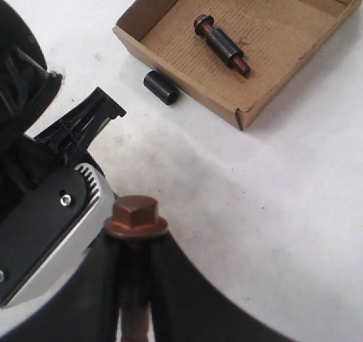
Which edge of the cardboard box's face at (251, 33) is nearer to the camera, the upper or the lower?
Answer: lower
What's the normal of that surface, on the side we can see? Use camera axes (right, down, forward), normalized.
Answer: (-0.23, -0.28, -0.93)
